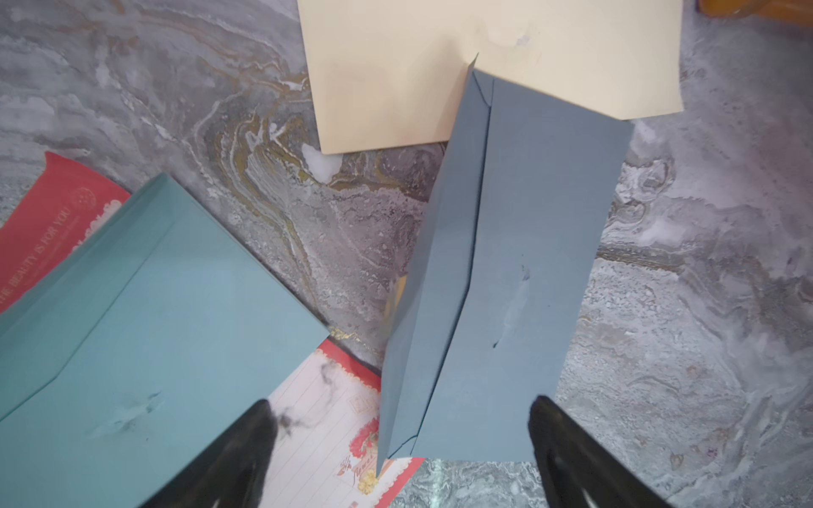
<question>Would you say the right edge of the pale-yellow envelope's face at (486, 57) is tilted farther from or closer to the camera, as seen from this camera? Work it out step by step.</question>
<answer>Normal (right, down, forward): (0.17, 0.17, -0.97)
Result: Farther.</answer>
